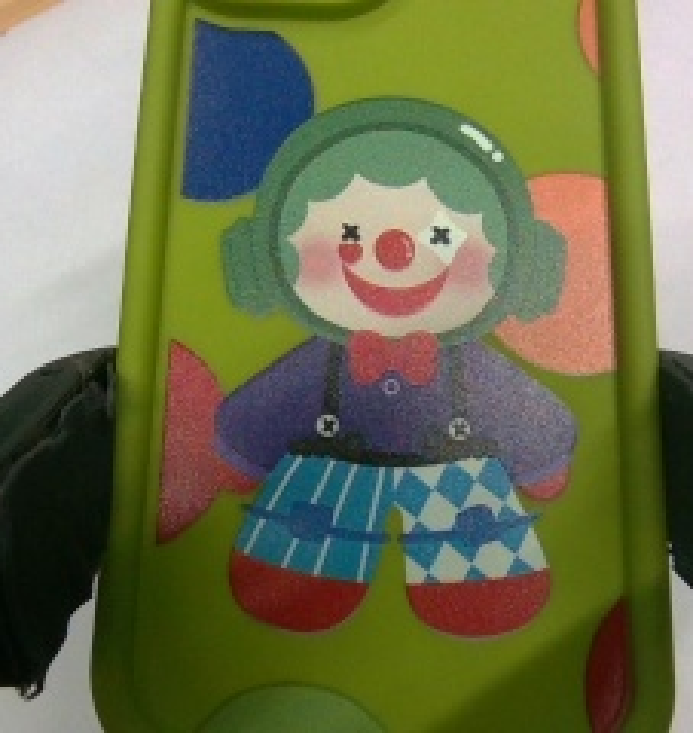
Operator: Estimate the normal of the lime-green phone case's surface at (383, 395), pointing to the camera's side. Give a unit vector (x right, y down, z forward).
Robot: (0.03, -0.18, -0.98)
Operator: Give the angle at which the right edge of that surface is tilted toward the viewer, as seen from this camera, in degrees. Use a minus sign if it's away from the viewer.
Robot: -5
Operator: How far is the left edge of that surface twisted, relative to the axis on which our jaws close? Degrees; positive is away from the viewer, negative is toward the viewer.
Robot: 1
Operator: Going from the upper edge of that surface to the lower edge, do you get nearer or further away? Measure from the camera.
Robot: Nearer.
